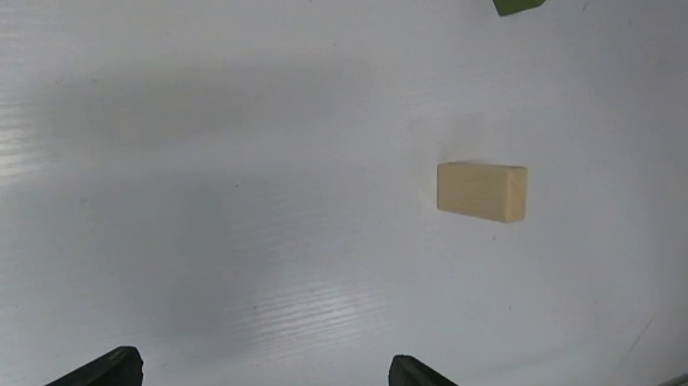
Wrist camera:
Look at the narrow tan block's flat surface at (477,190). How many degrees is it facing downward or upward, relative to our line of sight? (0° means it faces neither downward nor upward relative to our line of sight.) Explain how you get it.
Normal (right, down, forward): (-0.87, 0.08, -0.49)
Result: Downward by 5 degrees.
